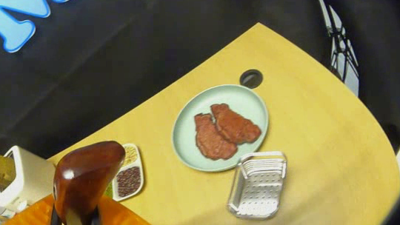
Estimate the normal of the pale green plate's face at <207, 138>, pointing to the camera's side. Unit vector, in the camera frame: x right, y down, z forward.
x=-0.37, y=-0.53, z=-0.76

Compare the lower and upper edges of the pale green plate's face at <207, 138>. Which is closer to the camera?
lower

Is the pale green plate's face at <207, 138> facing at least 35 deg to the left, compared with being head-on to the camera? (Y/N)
N

